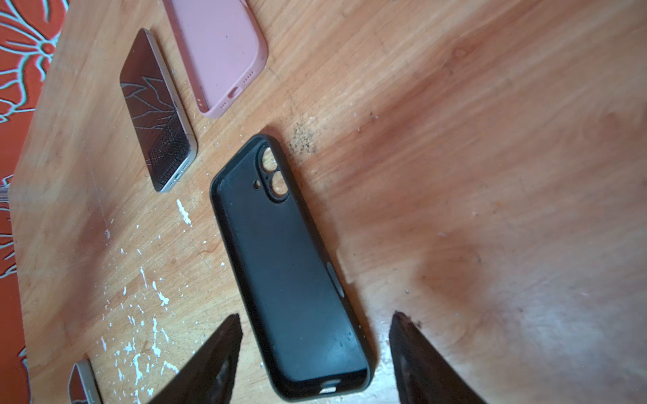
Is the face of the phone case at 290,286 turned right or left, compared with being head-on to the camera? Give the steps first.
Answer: Normal (right, down, forward): x=-0.48, y=0.05, z=-0.88
Result: left
